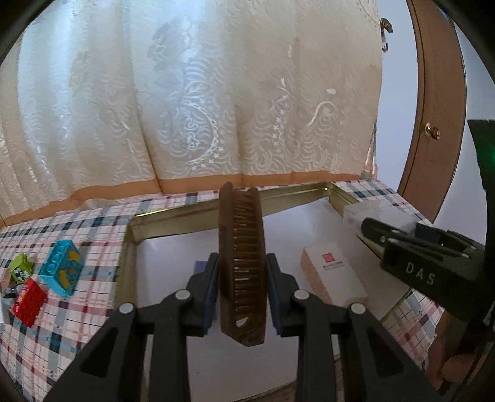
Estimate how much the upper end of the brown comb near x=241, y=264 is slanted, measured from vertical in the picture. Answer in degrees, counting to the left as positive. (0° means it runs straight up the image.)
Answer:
2
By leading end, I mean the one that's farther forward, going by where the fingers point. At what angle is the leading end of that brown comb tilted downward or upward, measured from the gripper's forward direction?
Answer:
58 deg upward.
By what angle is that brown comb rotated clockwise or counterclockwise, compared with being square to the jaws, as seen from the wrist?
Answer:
3 deg counterclockwise.
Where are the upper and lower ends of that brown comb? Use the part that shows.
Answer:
x=238, y=182 and x=244, y=346
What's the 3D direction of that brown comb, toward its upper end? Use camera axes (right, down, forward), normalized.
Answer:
x=-0.05, y=-0.94, z=0.34
